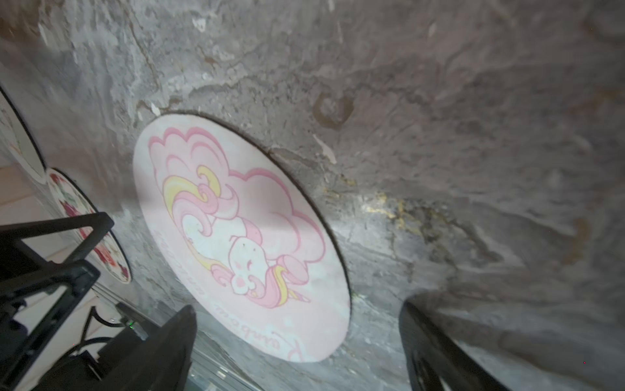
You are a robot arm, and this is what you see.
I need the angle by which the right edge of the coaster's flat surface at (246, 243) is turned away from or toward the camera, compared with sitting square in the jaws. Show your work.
Normal (right, down, forward): x=-0.44, y=0.44, z=-0.78
Line between the fingertips: x=1.00, y=0.01, z=0.04
Result: Toward the camera by 28°.
